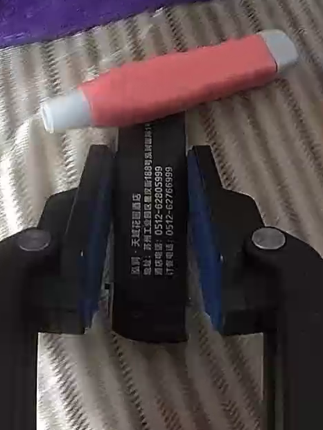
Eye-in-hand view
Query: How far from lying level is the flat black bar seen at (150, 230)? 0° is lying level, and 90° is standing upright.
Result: 2°
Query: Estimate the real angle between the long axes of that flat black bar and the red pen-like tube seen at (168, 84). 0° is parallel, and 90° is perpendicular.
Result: 65°
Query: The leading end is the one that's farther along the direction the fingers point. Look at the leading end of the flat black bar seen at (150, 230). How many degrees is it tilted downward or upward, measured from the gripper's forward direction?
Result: 45° up
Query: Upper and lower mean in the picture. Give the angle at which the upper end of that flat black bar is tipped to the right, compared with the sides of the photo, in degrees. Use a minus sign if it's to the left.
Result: 2
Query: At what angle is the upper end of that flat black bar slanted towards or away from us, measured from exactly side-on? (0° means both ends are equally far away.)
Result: 6° away
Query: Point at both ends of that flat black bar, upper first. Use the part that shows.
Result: (153, 114) and (146, 344)
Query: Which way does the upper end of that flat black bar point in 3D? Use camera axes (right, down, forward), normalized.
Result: x=0.02, y=-0.99, z=0.13
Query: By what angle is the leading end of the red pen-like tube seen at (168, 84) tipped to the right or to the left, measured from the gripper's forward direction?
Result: 65° right
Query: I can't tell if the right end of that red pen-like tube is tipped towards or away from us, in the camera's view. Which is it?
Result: away
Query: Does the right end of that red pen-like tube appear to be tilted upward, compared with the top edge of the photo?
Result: yes
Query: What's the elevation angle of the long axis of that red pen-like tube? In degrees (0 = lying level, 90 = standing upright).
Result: 9°
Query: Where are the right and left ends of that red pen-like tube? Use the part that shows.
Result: (295, 45) and (40, 121)
